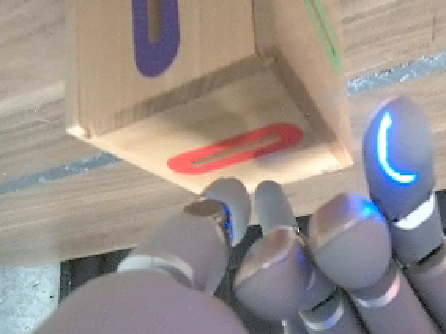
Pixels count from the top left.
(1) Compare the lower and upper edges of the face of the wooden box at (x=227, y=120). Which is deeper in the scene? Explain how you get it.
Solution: Normal (right, down, forward): x=0.05, y=0.91, z=-0.42
Result: lower
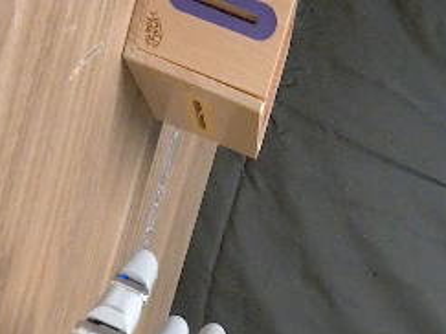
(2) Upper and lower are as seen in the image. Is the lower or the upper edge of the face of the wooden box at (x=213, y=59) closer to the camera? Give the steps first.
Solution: Normal (right, down, forward): x=0.00, y=-0.26, z=-0.97
Result: lower
